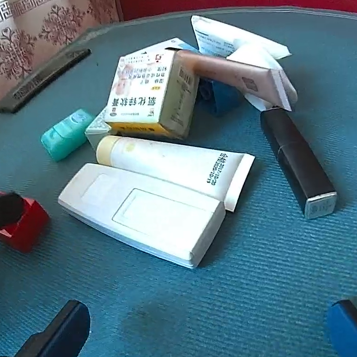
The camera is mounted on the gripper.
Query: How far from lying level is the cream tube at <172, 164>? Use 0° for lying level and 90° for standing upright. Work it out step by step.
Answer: Ends: right <247, 184>; left <97, 146>
Axis, left to right (right, down, forward): [0.88, 0.25, -0.41]
Up: [-0.24, -0.70, -0.68]
Result: 6°
